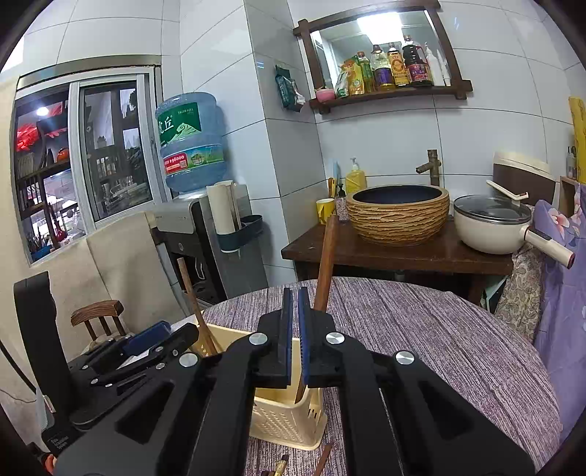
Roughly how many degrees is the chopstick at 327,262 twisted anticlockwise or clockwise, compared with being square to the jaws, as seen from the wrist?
clockwise by 7°

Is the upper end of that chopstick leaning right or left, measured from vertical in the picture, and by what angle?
right by 8°

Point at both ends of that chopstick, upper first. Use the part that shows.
333,213 and 320,311

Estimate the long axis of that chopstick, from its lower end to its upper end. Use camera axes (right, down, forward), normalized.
(0.12, -0.99, -0.03)

